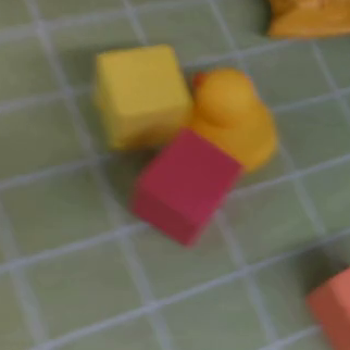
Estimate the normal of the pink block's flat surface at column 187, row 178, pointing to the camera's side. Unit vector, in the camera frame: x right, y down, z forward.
(0.16, -0.41, -0.90)
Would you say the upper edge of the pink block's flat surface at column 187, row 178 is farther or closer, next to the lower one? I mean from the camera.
farther
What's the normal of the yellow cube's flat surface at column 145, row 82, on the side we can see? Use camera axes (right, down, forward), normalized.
(0.14, -0.44, -0.89)
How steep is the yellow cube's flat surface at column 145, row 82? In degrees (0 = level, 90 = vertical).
2 degrees
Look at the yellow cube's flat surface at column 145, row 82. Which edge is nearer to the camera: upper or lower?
the lower edge
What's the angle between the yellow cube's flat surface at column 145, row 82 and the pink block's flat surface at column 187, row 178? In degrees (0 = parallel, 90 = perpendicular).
2 degrees
